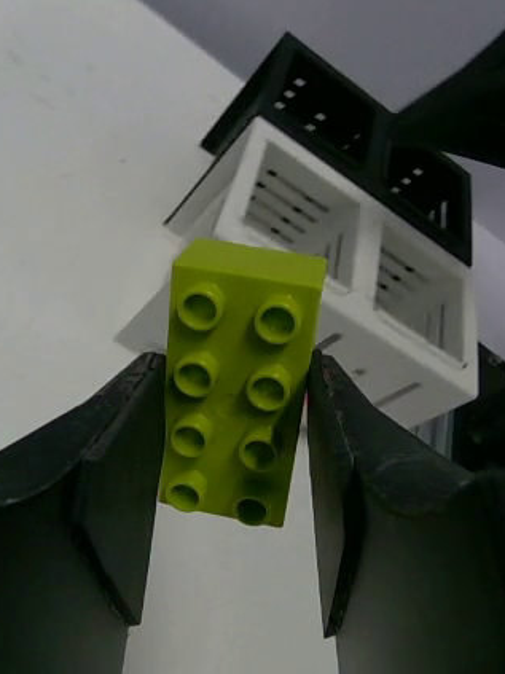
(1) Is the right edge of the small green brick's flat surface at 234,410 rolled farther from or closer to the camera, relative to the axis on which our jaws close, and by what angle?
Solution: 5° closer to the camera.
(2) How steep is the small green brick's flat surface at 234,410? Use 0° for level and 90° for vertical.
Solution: 63°.
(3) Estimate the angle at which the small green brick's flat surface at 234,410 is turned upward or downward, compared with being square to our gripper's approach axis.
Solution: 32° upward.
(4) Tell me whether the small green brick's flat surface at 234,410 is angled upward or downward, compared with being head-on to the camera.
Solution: Downward.
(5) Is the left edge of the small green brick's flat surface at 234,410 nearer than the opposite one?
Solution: No.
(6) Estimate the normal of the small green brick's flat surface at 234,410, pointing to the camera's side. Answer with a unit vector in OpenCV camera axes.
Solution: [-0.11, 0.38, -0.92]
